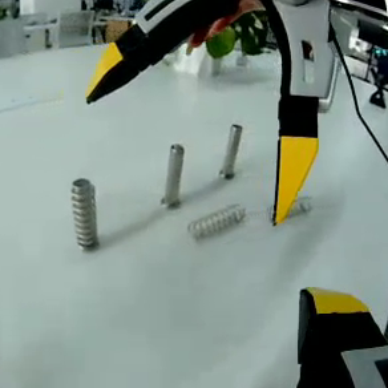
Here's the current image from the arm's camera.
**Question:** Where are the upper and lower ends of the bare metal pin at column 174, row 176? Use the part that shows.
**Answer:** column 177, row 144 and column 170, row 208

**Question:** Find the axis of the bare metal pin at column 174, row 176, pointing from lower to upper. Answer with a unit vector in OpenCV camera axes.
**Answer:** x=0.14, y=-0.79, z=-0.59

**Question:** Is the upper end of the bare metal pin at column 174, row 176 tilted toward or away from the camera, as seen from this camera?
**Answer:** toward

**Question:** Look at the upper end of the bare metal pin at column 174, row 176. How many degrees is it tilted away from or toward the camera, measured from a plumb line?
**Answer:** 0°

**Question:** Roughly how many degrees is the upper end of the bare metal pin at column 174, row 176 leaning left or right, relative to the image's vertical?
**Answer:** 7° right

